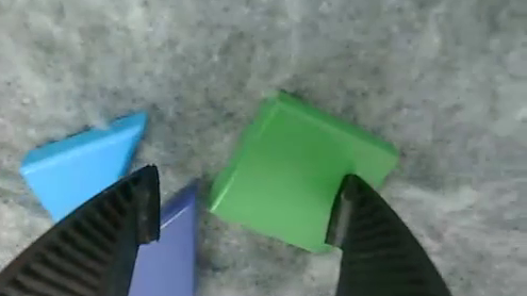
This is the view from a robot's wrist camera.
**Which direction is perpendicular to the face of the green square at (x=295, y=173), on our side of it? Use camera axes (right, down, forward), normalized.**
(0.11, 0.53, -0.84)

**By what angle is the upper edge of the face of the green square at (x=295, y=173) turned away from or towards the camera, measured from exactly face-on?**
towards the camera by 35°

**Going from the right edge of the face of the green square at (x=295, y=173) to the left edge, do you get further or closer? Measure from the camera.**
closer

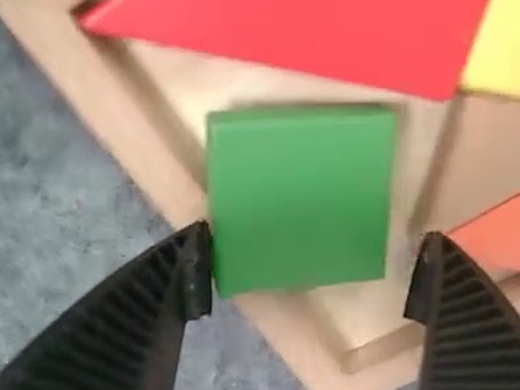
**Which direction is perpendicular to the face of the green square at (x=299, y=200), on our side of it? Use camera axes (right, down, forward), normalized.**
(0.06, 0.46, -0.89)

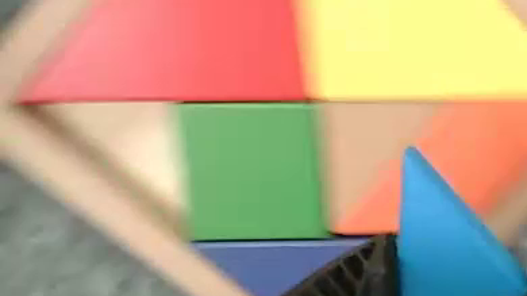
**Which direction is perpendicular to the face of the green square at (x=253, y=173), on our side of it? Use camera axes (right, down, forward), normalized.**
(-0.24, 0.22, -0.95)

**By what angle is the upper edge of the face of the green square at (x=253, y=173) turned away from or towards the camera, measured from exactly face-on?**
towards the camera by 16°

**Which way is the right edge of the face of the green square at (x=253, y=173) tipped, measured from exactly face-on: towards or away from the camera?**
towards the camera

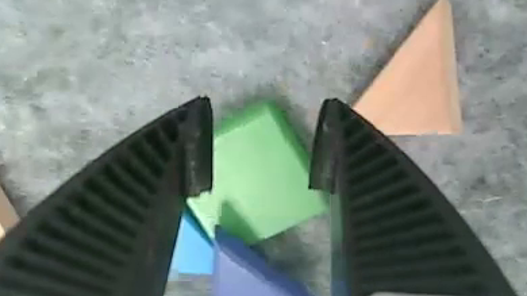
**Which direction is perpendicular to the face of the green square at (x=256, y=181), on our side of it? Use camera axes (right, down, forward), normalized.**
(-0.07, 0.46, -0.89)

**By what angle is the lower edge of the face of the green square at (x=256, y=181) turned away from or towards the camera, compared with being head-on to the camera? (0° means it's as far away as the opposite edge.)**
away from the camera by 30°

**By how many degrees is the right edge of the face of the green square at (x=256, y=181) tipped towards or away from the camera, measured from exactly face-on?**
towards the camera by 6°

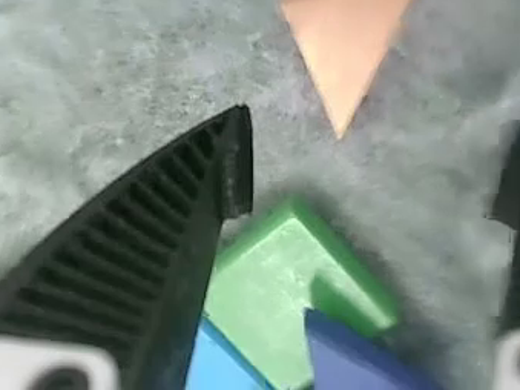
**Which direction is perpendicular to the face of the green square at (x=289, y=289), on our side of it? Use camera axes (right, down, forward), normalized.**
(-0.24, 0.38, -0.90)

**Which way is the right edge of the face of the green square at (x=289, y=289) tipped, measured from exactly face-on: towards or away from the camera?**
towards the camera

